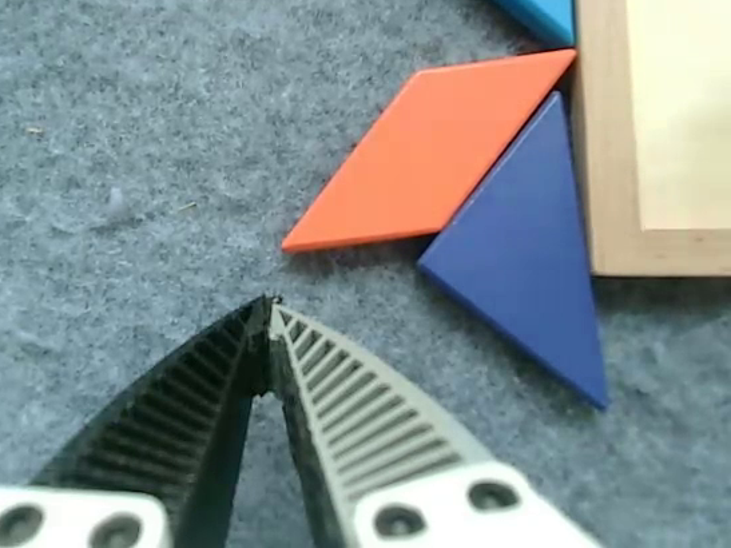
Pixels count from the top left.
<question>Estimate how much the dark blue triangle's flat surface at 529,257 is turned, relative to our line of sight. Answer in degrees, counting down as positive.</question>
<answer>-4</answer>
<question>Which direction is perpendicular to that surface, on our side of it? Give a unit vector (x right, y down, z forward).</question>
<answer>[0.02, -0.04, -1.00]</answer>
